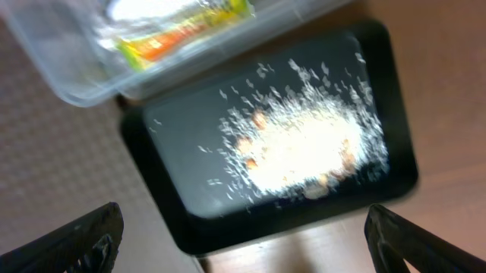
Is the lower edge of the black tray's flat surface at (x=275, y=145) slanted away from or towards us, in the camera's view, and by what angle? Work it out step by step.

Normal (right, down, forward): x=-0.06, y=0.26, z=-0.96
Result: away from us by 17°

